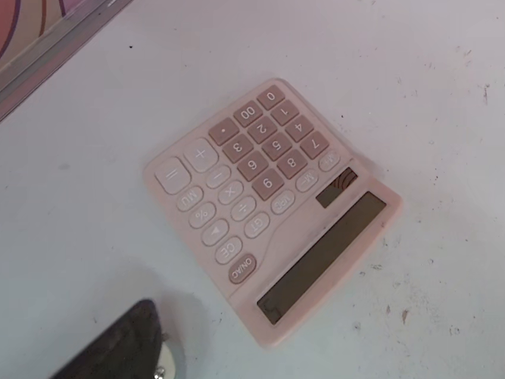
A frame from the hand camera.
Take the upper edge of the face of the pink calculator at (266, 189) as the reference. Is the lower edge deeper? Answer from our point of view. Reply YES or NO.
NO

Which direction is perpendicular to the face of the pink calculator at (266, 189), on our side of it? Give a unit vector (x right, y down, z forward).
(-0.08, -0.37, -0.93)

